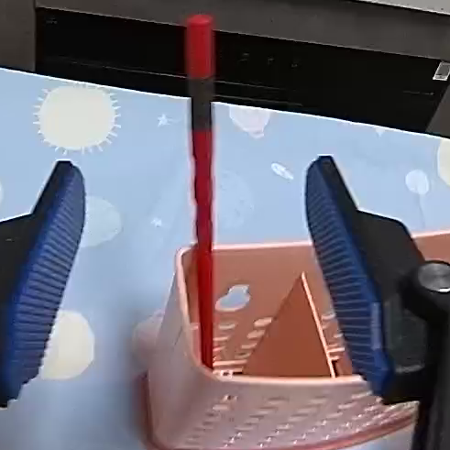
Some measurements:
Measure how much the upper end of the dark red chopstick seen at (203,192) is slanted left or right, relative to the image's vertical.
Left by 1 degree
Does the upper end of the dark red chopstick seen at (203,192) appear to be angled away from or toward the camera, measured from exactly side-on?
Toward the camera
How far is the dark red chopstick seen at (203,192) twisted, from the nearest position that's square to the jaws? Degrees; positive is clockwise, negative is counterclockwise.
-2
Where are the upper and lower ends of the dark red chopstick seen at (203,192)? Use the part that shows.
(199,15) and (206,368)
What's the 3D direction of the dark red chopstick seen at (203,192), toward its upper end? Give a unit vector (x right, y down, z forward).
(0.00, -0.80, -0.60)
